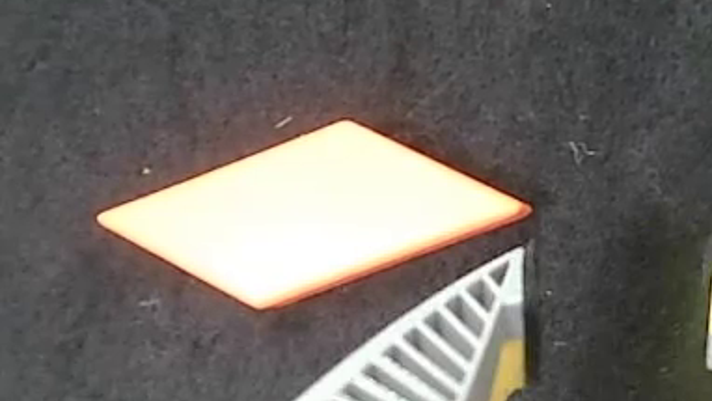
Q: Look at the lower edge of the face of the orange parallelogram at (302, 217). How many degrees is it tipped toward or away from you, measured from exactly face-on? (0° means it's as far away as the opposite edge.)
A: 8 degrees toward
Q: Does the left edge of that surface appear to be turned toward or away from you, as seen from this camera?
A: away
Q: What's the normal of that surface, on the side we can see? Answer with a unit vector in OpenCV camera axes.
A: x=-0.40, y=-0.14, z=-0.90
